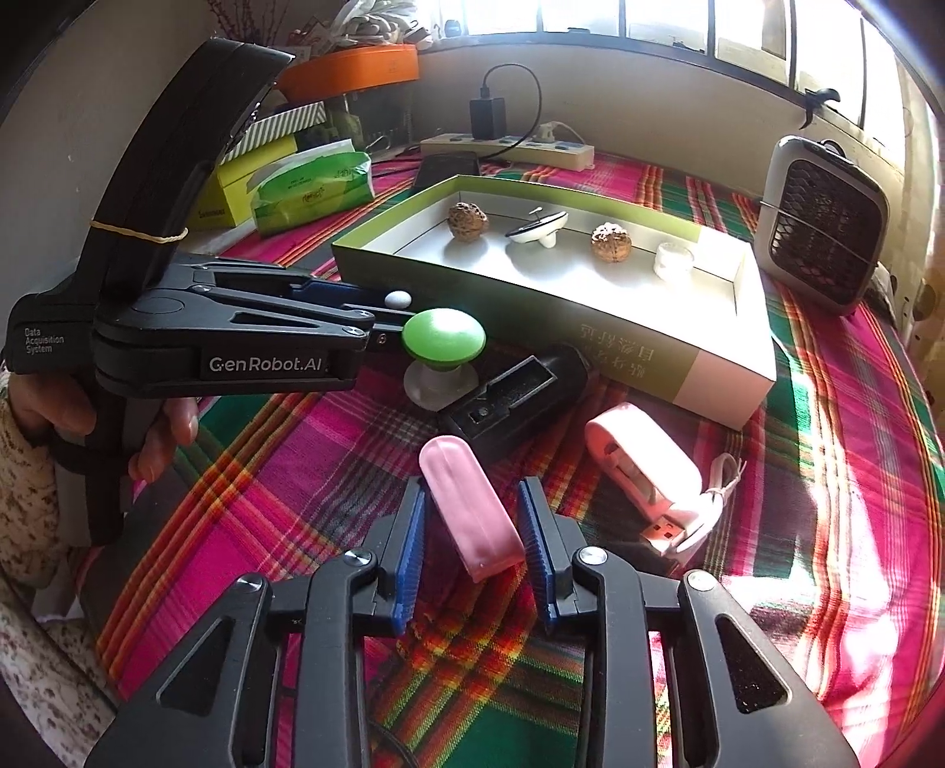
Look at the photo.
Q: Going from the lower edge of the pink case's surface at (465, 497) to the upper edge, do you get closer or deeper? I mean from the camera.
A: Deeper
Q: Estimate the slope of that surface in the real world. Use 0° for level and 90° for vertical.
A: 3 degrees
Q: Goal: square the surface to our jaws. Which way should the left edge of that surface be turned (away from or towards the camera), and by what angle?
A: Turn it 3 degrees towards the camera
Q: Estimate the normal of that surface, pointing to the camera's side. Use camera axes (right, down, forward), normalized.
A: x=-0.04, y=-0.62, z=-0.78
